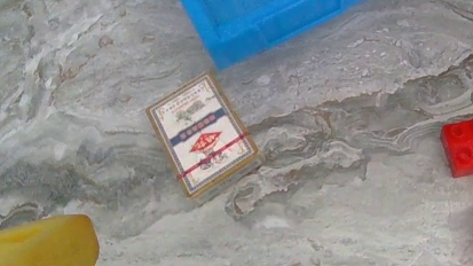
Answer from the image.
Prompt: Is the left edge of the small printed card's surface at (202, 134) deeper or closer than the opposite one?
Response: deeper

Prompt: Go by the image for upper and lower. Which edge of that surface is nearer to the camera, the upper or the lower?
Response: lower

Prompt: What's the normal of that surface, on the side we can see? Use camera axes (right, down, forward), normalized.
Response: [-0.30, -0.41, -0.86]

